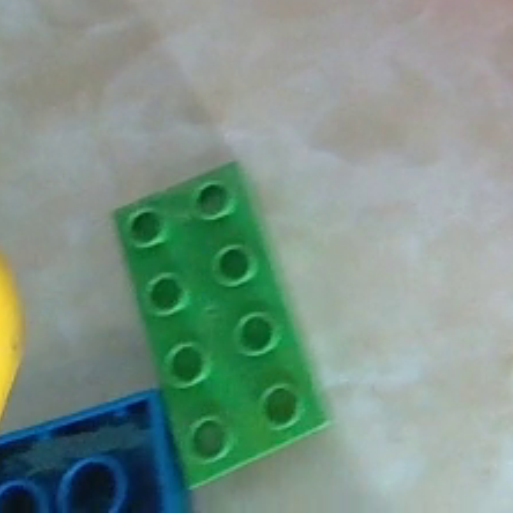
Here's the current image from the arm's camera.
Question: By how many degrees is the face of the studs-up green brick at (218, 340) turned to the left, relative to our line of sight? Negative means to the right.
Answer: 11

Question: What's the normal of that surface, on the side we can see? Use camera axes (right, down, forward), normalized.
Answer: x=-0.16, y=-0.15, z=-0.98

